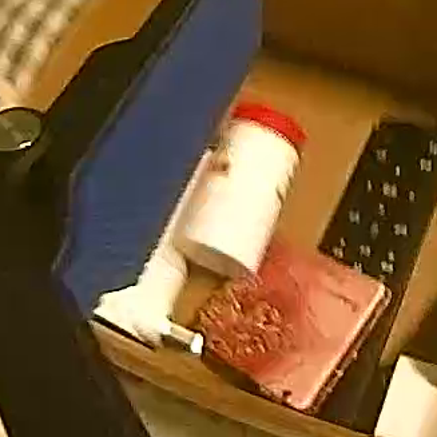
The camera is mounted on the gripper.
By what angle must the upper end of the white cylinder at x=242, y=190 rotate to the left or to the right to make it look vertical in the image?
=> turn it 23 deg left
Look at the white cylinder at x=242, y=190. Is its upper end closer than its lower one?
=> no
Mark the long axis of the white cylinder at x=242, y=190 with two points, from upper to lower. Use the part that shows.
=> x=277, y=110 and x=208, y=270
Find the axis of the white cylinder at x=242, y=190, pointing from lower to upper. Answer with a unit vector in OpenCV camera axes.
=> (0.39, -0.85, 0.36)
